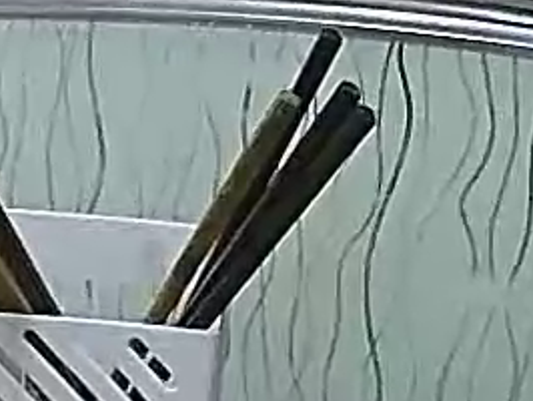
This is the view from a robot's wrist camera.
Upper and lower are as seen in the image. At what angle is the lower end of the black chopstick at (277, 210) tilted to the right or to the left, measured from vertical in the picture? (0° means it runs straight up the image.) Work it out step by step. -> Ends: lower (186, 328); upper (368, 94)
Result: 38 degrees left
